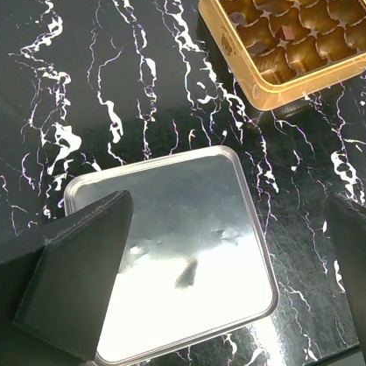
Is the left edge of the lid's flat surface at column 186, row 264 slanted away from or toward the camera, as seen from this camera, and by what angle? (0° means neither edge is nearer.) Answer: Toward by 1°
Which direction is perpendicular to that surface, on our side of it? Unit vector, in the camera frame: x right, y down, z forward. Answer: [0.02, -0.24, -0.97]
